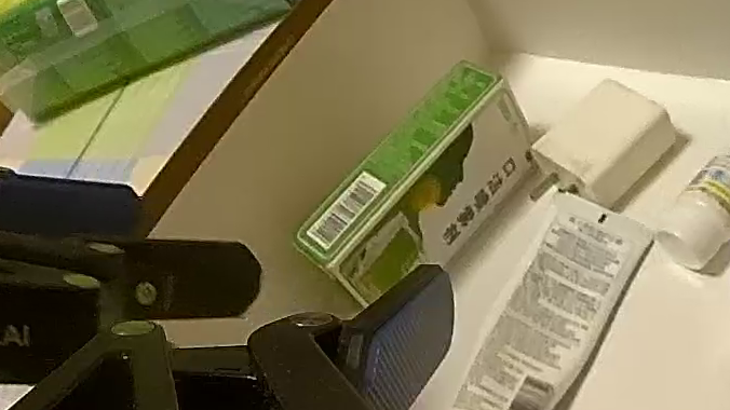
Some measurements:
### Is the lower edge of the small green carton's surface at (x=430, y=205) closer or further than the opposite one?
Further

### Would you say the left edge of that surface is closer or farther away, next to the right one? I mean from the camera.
Closer

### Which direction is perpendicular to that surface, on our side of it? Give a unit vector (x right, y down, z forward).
[0.56, 0.35, -0.75]

